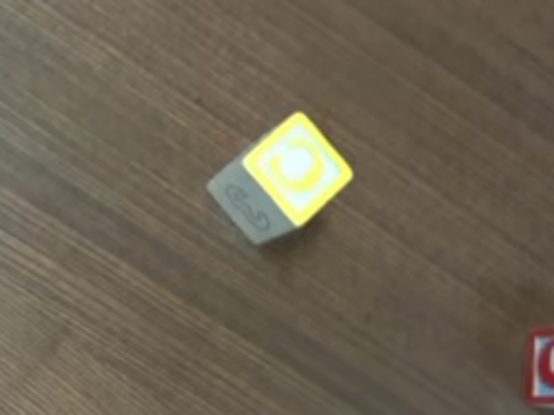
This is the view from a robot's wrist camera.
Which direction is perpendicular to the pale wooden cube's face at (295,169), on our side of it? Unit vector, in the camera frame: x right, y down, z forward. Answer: x=0.41, y=-0.25, z=-0.88
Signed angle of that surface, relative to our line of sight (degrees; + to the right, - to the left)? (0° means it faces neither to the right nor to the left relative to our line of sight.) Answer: 26
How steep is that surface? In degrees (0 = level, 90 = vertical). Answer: 4 degrees
